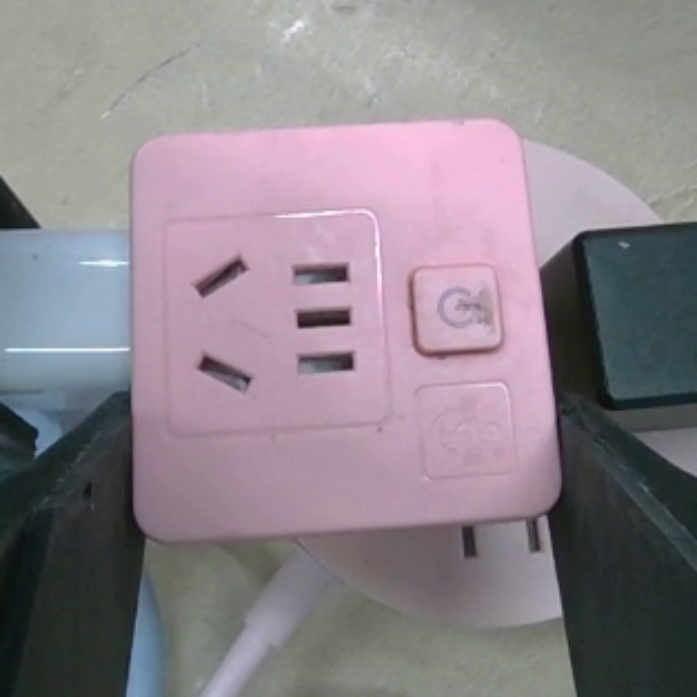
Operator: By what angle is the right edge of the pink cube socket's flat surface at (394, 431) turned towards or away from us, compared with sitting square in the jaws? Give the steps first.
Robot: Normal (right, down, forward): [0.00, -0.19, -0.98]
Line between the fingertips: [1.00, 0.00, -0.02]
Result: Away from us by 1°
